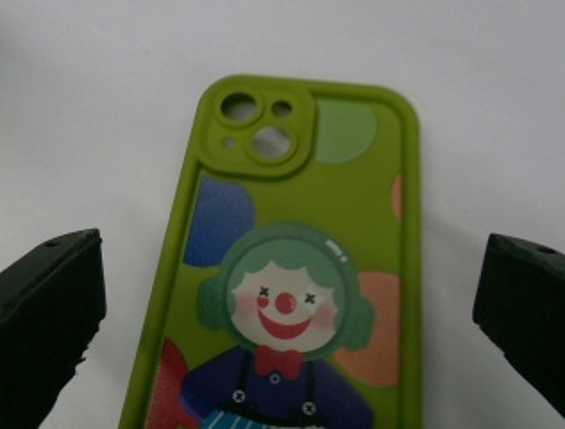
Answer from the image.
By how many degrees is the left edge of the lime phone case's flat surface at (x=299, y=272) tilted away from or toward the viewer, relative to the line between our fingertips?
away from the viewer by 6°
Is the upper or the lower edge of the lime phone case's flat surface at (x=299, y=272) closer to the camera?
the lower edge
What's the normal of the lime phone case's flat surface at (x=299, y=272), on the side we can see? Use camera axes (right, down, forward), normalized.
(-0.01, -0.39, -0.92)
